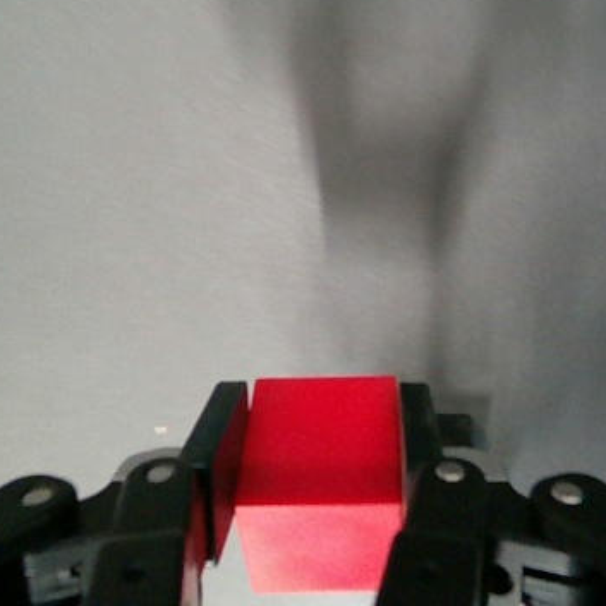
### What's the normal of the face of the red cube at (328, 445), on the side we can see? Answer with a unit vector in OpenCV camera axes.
(-0.04, -0.75, -0.66)

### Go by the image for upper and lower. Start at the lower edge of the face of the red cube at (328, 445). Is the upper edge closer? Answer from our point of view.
no

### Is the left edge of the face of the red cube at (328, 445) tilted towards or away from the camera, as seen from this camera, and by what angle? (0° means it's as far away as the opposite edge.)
1 degree away from the camera

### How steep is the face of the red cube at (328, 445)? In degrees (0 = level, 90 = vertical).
89 degrees

